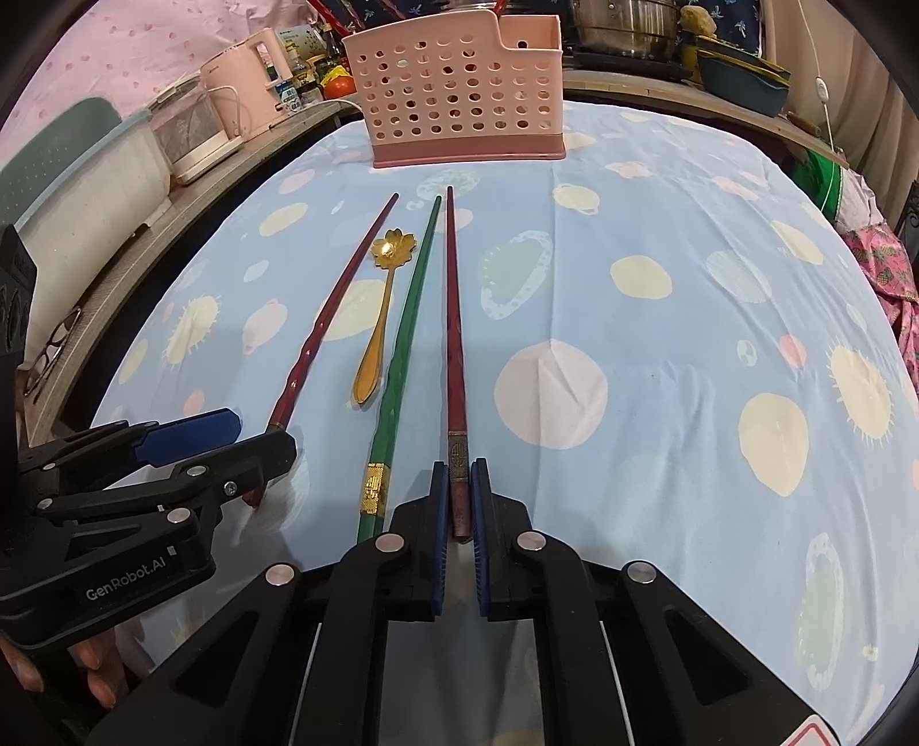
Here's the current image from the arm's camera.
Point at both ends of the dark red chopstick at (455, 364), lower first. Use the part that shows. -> (461, 542) and (449, 186)
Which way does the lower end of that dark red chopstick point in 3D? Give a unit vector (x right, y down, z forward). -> [0.03, 0.81, -0.59]
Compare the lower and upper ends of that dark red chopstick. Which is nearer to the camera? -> Lower
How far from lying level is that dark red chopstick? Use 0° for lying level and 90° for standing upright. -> 1°
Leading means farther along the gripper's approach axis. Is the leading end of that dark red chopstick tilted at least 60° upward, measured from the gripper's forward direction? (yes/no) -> No
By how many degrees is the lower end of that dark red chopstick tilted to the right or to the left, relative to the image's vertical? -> 2° right
